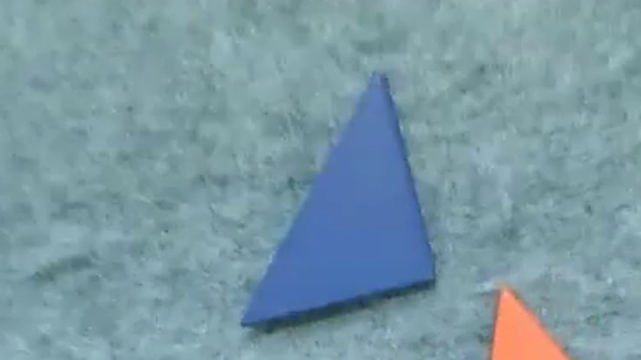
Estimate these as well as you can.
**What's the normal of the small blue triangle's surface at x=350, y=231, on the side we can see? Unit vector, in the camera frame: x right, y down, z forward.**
(-0.19, 0.09, -0.98)

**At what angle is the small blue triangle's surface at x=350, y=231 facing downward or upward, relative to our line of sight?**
Downward by 9°.

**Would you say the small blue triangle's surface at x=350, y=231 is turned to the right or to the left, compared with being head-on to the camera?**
To the left.

